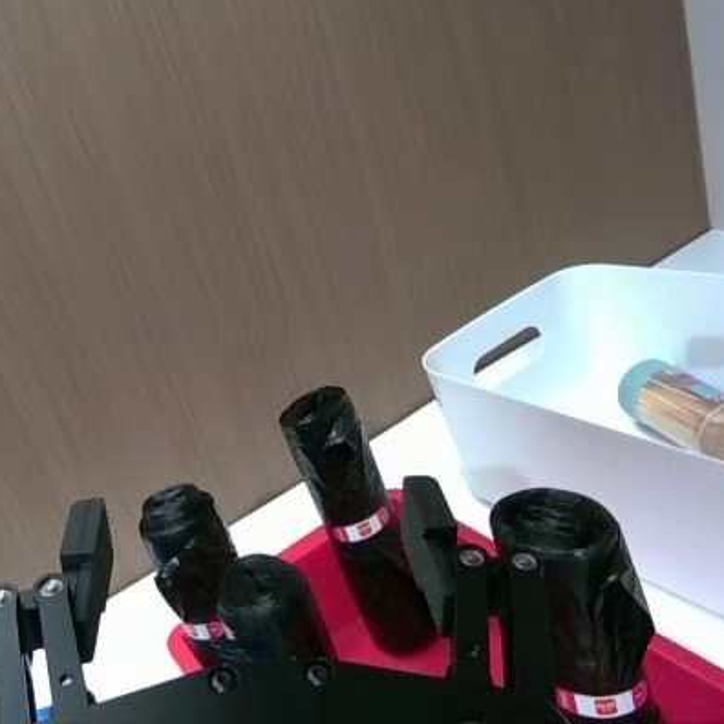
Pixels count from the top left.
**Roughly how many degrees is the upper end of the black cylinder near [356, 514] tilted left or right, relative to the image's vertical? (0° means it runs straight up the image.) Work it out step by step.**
Ends: upper [309, 392]; lower [408, 651]
Result: Left by 21°.

